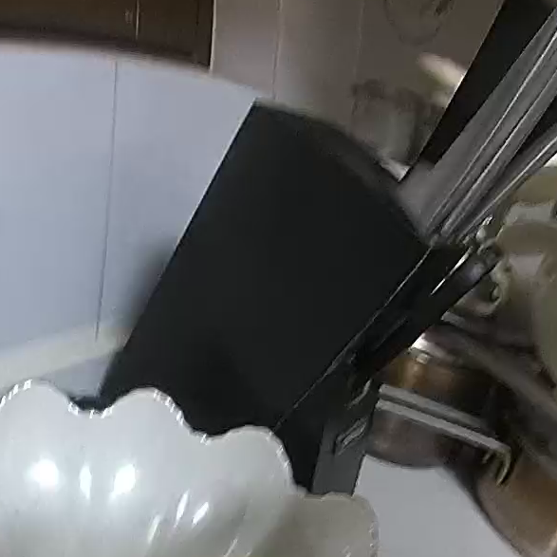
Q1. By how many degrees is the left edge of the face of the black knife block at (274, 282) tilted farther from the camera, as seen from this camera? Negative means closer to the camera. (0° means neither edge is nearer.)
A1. 31

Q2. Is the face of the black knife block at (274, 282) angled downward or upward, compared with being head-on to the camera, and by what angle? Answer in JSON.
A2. {"direction": "down", "degrees": 5}

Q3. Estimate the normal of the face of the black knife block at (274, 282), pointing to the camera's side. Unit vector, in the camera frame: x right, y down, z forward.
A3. [-0.51, 0.08, -0.86]

